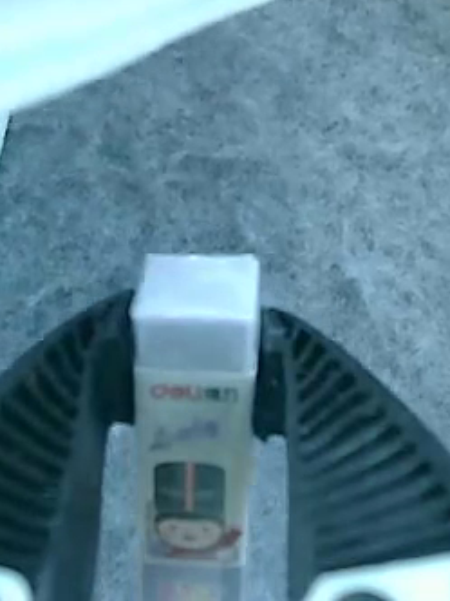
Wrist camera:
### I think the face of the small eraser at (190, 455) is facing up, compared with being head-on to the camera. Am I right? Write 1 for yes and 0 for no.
0

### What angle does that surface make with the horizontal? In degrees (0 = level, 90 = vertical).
46°

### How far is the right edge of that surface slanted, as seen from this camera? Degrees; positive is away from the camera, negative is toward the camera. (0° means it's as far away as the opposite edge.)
-5

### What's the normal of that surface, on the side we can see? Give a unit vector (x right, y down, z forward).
[-0.03, 0.54, -0.84]

